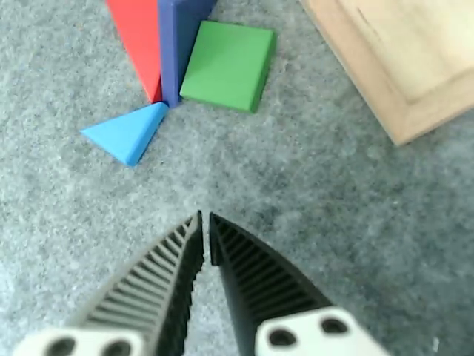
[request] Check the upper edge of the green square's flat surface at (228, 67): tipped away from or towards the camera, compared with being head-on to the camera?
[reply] Away from the camera
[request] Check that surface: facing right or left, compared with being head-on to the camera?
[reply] Left
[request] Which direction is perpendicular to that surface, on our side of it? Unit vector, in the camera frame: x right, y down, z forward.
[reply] (-0.30, -0.09, -0.95)
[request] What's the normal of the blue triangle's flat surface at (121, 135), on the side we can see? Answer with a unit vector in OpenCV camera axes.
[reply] (-0.32, -0.13, -0.94)
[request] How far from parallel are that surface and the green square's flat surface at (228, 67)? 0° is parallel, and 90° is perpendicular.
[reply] 2°
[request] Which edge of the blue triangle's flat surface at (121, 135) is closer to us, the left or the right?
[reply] The right edge
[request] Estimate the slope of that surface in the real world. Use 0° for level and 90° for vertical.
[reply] 1°
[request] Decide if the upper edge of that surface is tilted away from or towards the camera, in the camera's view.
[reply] Away from the camera
